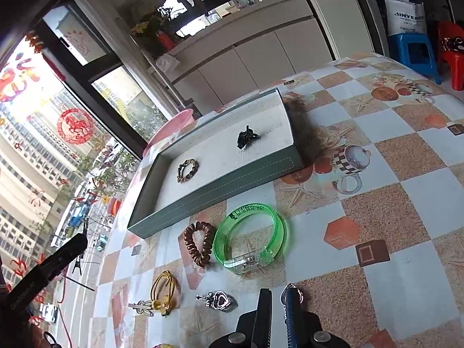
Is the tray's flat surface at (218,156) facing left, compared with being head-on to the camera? Yes
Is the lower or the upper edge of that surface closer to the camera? Lower
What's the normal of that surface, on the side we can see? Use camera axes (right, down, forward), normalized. (-0.53, -0.66, -0.53)
